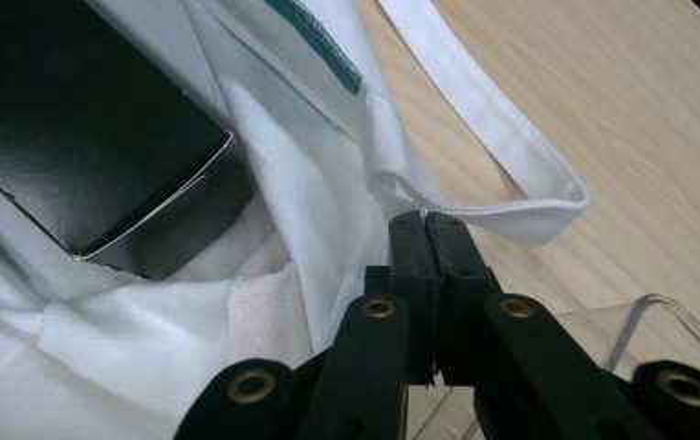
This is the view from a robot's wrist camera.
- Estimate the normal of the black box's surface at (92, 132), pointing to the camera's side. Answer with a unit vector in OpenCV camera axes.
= [0.11, -0.25, -0.96]
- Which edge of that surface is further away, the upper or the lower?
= The upper edge.
